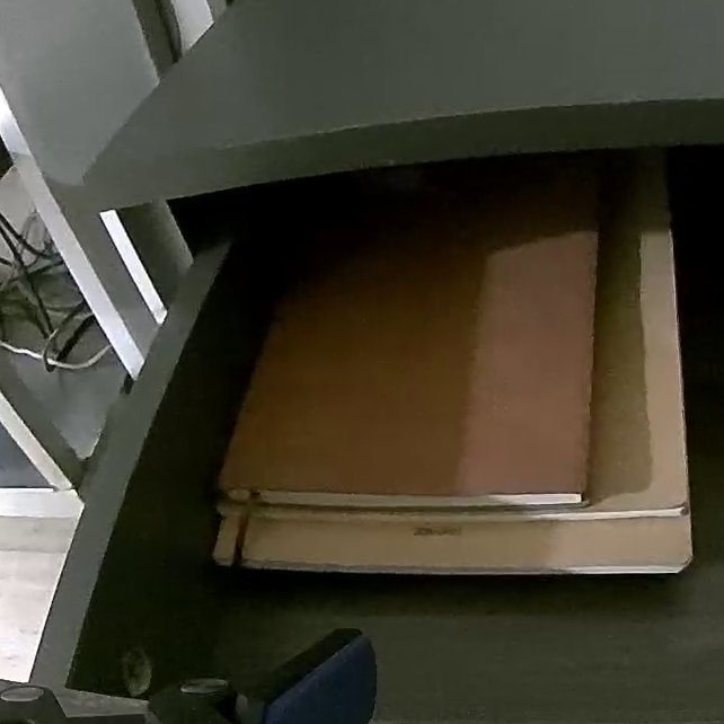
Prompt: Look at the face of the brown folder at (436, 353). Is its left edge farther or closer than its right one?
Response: farther

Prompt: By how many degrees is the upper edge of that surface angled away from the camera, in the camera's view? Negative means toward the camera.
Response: 44

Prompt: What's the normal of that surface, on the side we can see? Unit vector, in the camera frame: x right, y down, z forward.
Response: (-0.27, -0.68, -0.69)

